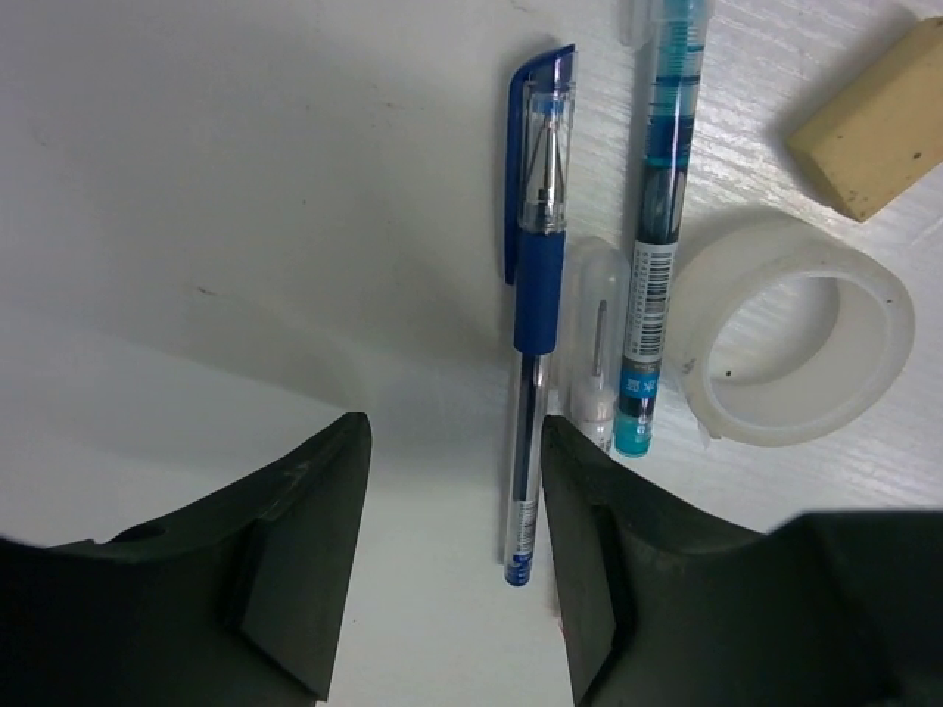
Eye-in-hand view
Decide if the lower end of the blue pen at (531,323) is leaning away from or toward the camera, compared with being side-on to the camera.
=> away
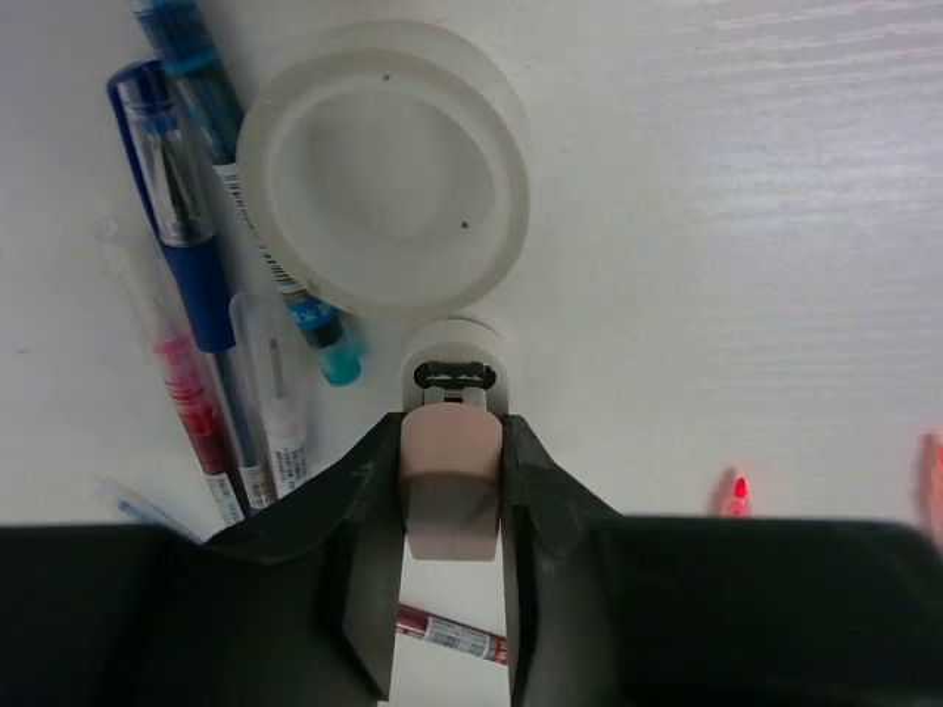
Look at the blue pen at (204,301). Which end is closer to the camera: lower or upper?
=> upper
